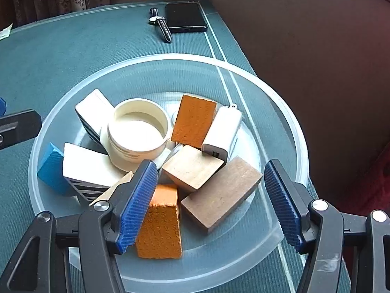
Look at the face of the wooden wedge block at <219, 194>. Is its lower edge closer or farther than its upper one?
Closer.

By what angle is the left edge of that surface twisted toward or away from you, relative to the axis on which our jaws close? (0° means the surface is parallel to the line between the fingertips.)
4 degrees toward.

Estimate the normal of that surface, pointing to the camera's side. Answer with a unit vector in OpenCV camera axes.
x=0.02, y=-0.58, z=-0.81

